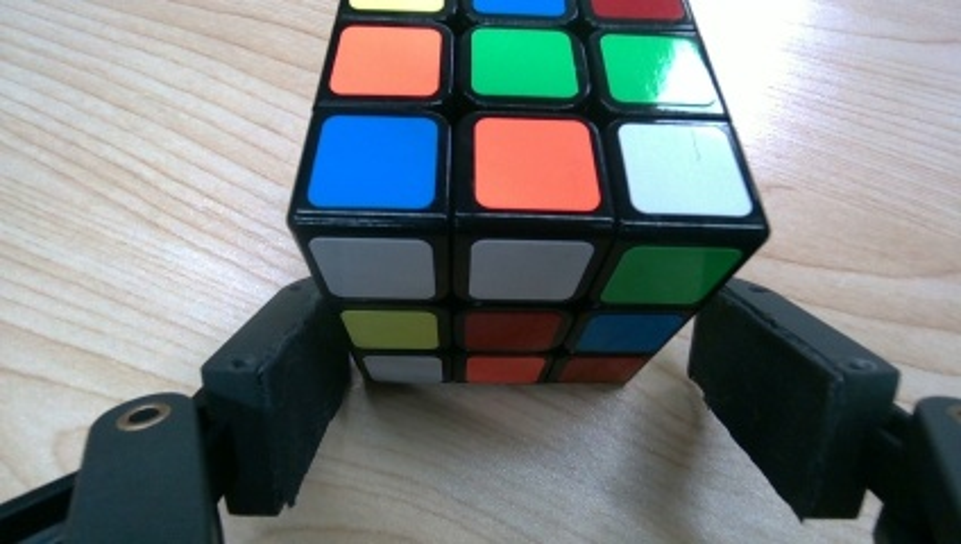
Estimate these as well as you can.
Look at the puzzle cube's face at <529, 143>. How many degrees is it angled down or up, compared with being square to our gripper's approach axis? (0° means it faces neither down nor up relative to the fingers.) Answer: 44 deg up
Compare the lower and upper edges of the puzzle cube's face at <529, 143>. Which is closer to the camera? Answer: lower
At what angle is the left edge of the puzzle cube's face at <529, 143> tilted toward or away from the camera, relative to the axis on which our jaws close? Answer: 1 deg toward
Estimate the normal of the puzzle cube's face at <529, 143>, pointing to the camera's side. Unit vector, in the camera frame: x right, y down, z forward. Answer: x=0.03, y=-0.46, z=-0.89
